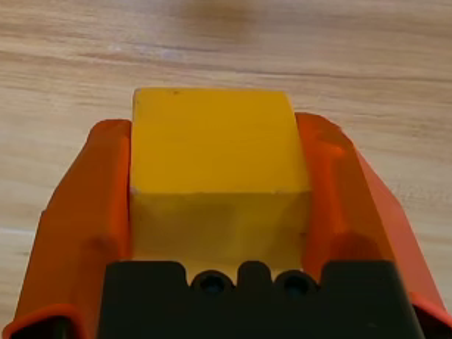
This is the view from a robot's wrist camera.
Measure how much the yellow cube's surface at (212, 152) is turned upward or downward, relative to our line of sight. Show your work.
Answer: Normal (right, down, forward): [0.08, -0.66, -0.75]
Result: Upward by 43°
